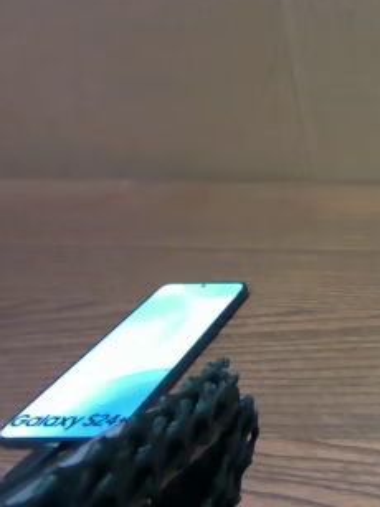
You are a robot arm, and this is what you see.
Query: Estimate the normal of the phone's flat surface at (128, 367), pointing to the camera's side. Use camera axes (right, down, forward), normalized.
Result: x=-0.30, y=-0.85, z=-0.43
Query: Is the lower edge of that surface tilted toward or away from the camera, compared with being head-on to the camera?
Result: Toward the camera.
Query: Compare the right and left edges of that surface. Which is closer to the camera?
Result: The right edge.
